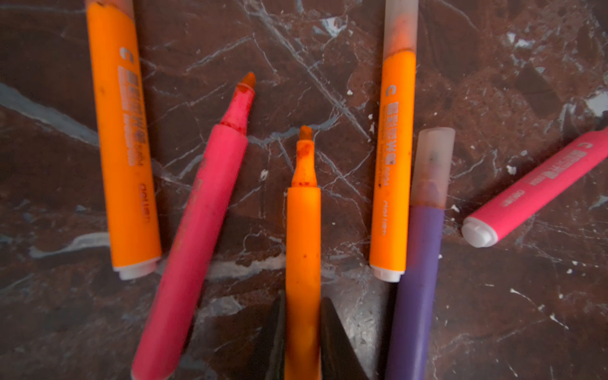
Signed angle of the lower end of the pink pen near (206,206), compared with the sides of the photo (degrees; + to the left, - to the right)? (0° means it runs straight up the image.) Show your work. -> Ends: lower (149,379); upper (251,72)
Result: 18
